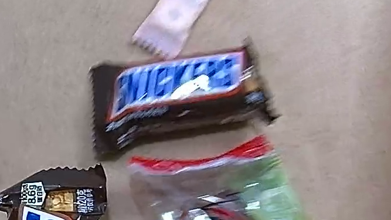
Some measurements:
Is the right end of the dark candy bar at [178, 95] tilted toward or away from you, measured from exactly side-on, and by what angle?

away by 2 deg

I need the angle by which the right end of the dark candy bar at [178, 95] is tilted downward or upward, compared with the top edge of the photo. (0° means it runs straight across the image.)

up by 11 deg

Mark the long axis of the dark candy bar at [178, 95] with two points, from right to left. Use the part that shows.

[268, 79] and [87, 114]

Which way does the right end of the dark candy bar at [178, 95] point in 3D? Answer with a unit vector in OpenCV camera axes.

(0.98, -0.19, 0.07)

